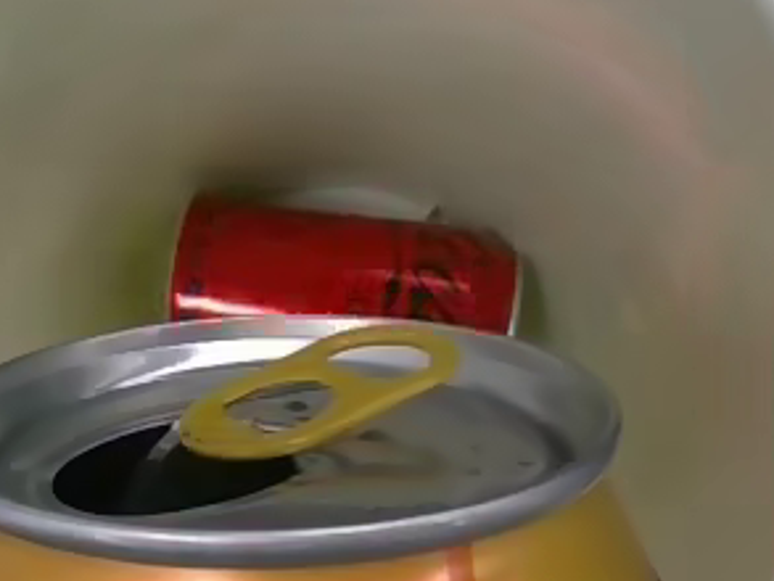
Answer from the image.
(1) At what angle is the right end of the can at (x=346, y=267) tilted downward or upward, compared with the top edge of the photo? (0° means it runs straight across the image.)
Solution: 6 degrees downward.
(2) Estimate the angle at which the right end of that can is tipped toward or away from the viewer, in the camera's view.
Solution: 5 degrees toward the viewer.
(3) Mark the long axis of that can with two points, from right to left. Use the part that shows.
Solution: (x=522, y=287) and (x=171, y=247)
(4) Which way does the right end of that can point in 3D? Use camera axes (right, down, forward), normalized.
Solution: (0.99, 0.12, -0.04)
